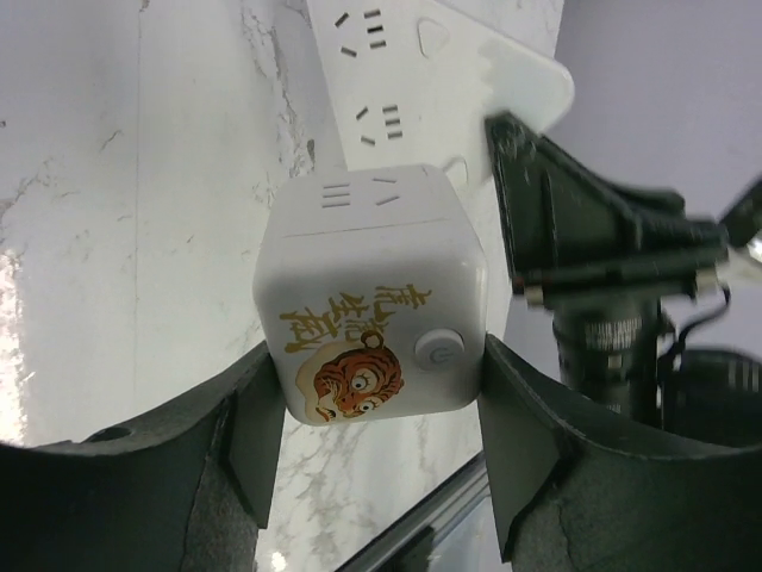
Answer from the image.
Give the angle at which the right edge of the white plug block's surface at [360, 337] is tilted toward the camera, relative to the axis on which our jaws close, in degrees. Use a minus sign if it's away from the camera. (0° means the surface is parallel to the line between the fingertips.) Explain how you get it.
Normal (right, down, forward): [0.06, 0.49, -0.87]
Line between the fingertips: [1.00, -0.01, -0.02]
Result: -4
